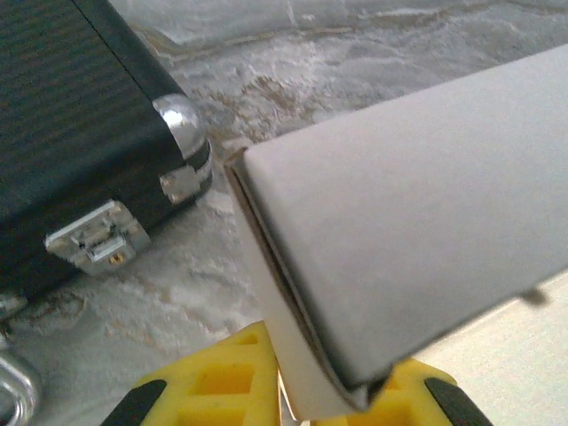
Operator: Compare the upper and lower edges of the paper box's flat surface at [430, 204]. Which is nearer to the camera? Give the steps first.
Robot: Normal (right, down, forward): x=-0.01, y=-0.50, z=-0.87
Result: Lower.
